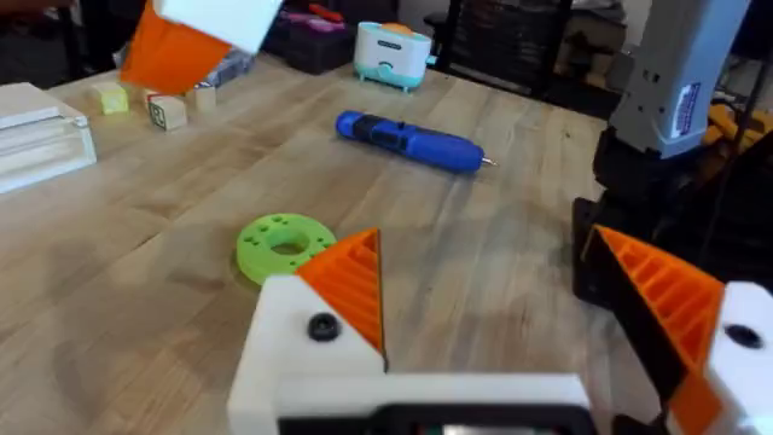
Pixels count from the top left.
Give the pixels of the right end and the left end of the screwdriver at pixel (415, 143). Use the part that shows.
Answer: (495, 166) and (337, 119)
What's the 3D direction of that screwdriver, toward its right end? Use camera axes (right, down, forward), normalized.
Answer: x=0.94, y=0.31, z=-0.17
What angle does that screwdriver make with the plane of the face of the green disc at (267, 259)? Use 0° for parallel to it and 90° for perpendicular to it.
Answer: 1°
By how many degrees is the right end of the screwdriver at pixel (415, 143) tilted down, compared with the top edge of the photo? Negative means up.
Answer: 17
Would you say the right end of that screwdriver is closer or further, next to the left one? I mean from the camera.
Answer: closer
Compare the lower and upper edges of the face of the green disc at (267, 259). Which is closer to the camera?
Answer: the lower edge
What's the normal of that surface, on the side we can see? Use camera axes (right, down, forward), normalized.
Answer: x=0.18, y=-0.79, z=-0.58
